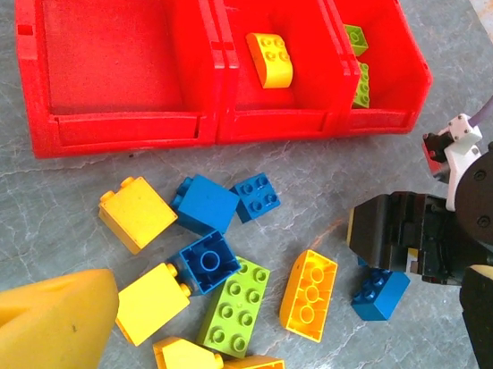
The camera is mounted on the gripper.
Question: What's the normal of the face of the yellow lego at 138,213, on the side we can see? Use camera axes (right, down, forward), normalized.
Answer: x=0.38, y=-0.30, z=-0.87

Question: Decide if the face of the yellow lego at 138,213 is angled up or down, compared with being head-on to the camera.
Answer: up

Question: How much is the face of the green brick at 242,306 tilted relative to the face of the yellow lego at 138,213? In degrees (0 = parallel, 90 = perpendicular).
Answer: 1°

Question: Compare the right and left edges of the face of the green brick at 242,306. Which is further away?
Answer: the right edge

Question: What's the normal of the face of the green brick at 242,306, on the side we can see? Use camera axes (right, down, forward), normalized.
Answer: x=0.40, y=-0.31, z=-0.87

